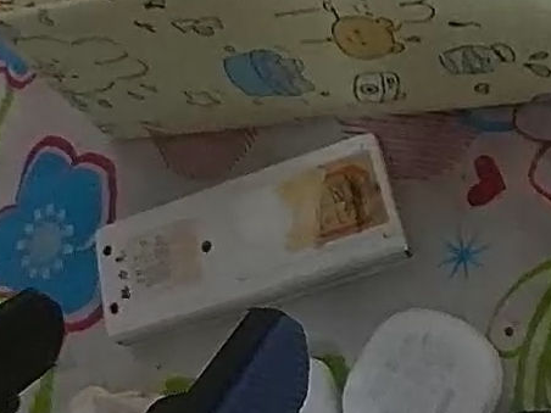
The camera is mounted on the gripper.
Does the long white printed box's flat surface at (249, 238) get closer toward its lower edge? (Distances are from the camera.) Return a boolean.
true
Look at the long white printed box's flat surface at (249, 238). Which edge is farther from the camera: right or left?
the left edge
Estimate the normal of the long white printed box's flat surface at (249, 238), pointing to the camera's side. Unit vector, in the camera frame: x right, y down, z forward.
(-0.40, -0.30, -0.86)
